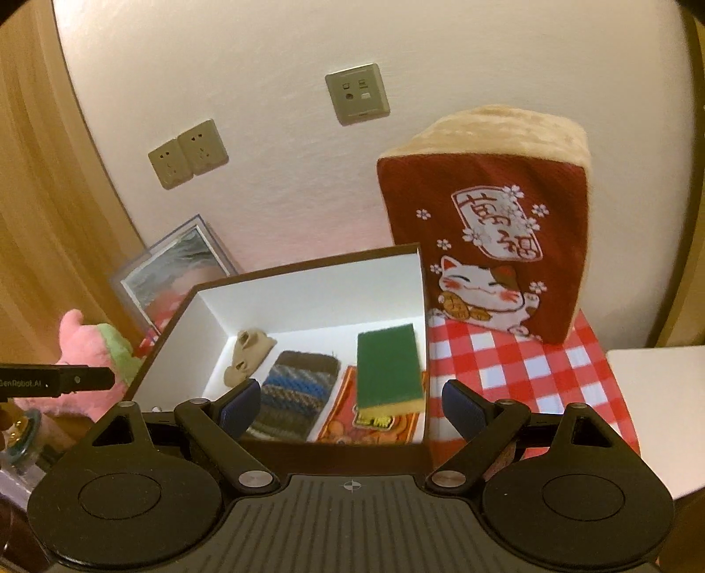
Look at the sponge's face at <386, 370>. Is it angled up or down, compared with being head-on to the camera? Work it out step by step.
Normal (right, down, forward): (-0.32, -0.76, -0.57)
Result: up
